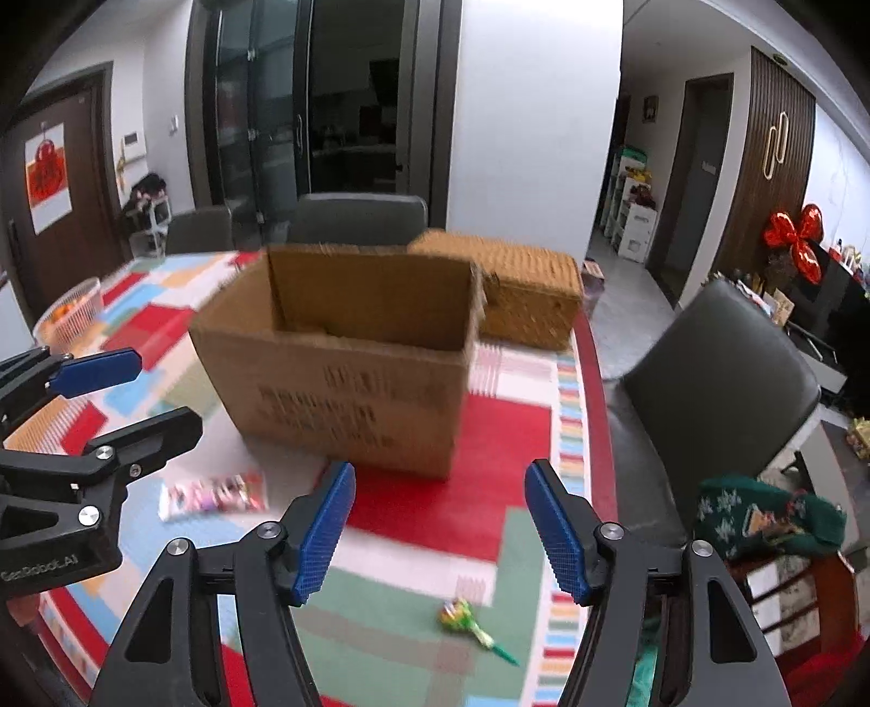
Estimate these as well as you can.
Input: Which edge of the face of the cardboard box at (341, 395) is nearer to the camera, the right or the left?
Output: the right edge
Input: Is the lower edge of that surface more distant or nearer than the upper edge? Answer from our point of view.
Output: more distant
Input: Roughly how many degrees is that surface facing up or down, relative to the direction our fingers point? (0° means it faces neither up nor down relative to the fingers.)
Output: down by 30 degrees
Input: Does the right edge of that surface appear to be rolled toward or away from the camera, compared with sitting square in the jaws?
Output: toward the camera
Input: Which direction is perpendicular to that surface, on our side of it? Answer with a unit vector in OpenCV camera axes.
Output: (-0.17, 0.65, -0.74)
